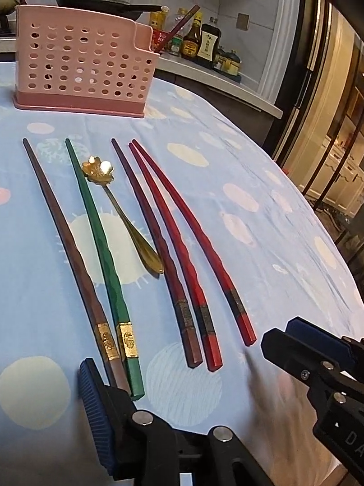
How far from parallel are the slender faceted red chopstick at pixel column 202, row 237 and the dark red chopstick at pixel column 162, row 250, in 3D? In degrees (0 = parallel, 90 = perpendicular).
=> 6°.
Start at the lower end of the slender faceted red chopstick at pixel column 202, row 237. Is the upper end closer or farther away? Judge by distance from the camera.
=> Farther away.
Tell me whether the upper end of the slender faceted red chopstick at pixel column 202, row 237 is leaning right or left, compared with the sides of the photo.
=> Left.
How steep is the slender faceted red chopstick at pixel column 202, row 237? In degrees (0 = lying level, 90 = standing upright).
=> 0°.
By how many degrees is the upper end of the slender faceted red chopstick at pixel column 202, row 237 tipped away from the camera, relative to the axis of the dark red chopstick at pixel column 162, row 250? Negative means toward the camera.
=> -5
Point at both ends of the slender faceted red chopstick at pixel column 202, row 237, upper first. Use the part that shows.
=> column 133, row 140 and column 252, row 345
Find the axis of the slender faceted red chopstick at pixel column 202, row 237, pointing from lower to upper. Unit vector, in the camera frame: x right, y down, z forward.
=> (-0.41, -0.74, 0.53)
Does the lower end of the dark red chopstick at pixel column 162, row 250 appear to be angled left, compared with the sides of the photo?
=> No.
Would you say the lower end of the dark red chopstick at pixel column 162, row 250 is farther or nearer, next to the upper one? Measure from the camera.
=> Nearer.
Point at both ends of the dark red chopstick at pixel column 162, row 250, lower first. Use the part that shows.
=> column 196, row 367 and column 112, row 139
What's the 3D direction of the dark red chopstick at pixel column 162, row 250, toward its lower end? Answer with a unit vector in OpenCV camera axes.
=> (0.32, 0.74, -0.60)
